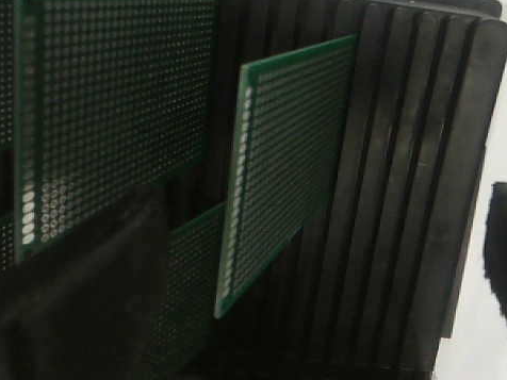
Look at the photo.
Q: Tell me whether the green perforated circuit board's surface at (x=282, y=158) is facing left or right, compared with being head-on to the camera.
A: Right.
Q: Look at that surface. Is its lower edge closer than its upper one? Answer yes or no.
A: No.
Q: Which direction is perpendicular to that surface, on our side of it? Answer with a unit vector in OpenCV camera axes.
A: [0.89, 0.27, -0.37]
